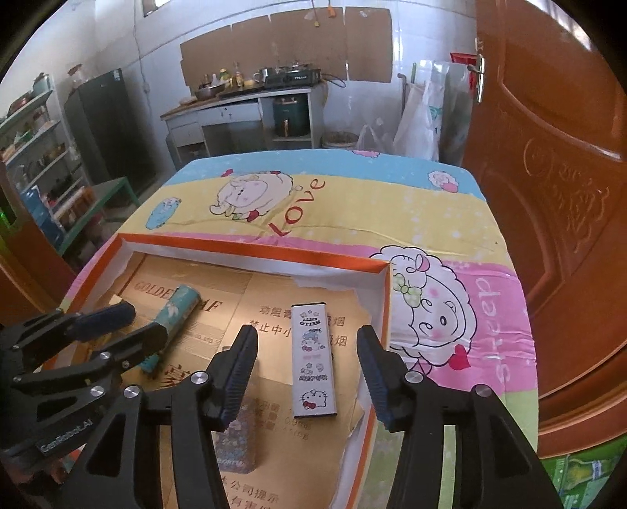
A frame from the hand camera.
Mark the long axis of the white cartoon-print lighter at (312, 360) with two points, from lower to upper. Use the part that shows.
(316, 417) and (308, 303)

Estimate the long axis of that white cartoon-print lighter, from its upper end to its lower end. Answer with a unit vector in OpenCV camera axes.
(0.07, 0.72, -0.69)

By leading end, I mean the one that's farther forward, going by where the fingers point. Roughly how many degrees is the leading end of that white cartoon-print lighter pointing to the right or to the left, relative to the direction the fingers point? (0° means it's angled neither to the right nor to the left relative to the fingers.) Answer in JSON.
{"direction": "left", "degrees": 4}

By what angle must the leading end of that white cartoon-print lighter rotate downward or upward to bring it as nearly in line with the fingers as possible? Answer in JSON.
{"turn": "down", "degrees": 35}

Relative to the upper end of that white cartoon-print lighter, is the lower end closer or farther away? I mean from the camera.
closer

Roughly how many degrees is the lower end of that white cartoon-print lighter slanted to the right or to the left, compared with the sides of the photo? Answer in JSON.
{"direction": "right", "degrees": 4}

